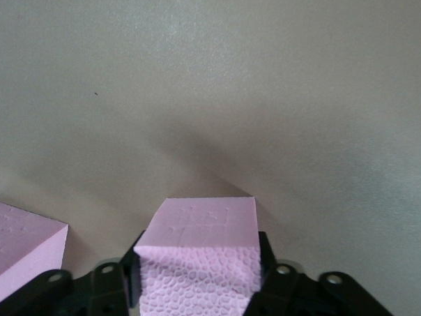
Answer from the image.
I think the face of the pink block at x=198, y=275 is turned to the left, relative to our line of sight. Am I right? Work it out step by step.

Normal (right, down, forward): [-0.12, 0.14, -0.98]
Result: yes

